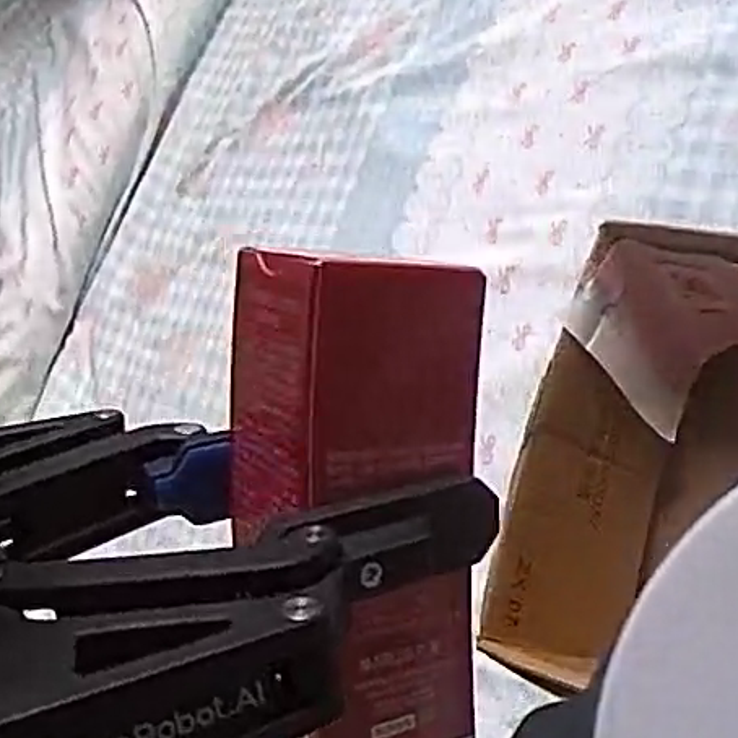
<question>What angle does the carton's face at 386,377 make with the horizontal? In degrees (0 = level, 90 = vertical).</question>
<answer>74 deg.</answer>
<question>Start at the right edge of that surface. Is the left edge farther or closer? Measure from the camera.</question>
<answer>Closer.</answer>
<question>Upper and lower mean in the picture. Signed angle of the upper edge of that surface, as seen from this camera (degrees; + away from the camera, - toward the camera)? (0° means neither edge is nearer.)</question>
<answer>-6</answer>
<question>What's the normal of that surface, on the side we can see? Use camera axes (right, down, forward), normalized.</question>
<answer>[0.44, 0.09, -0.90]</answer>
